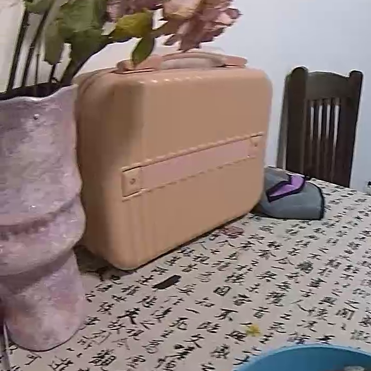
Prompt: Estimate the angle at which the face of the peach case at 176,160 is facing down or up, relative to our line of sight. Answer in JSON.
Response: {"direction": "down", "degrees": 16}

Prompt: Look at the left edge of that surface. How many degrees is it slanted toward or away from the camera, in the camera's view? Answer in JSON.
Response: {"direction": "toward", "degrees": 41}

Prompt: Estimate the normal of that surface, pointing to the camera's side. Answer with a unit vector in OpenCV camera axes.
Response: [0.67, 0.25, -0.70]

